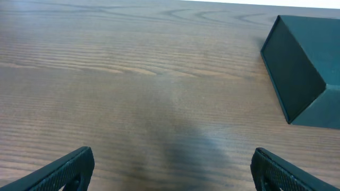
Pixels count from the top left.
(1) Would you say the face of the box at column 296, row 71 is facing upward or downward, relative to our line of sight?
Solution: up
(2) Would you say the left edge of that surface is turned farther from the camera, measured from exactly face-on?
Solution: yes
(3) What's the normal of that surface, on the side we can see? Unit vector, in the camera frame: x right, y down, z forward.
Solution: x=-0.99, y=-0.08, z=0.06
